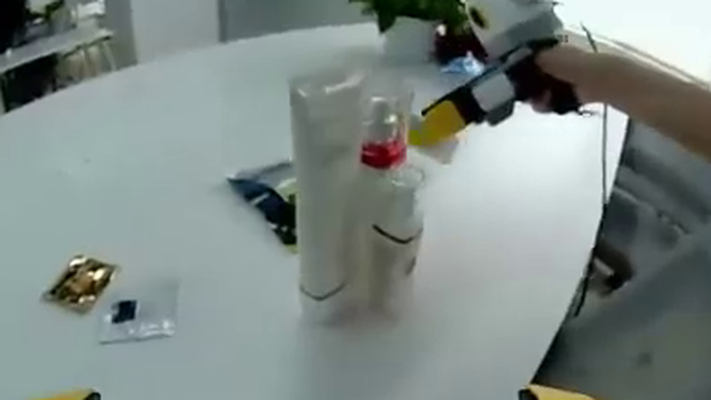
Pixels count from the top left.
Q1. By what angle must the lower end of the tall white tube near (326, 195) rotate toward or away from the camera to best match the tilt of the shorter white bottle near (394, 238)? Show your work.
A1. Ends: lower (324, 320); upper (326, 71)
Axis, upper to lower (right, down, forward): x=-0.05, y=0.84, z=0.54
Other ends: lower (385, 312); upper (401, 165)
Other axis, upper to lower: x=-0.03, y=0.88, z=0.47
Result: Turn it toward the camera by 4 degrees.

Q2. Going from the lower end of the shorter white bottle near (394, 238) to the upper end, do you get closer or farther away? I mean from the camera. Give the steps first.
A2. Ends: upper (401, 165); lower (385, 312)
Axis, lower to upper (right, down, forward): x=0.03, y=-0.88, z=-0.47
Result: Closer.

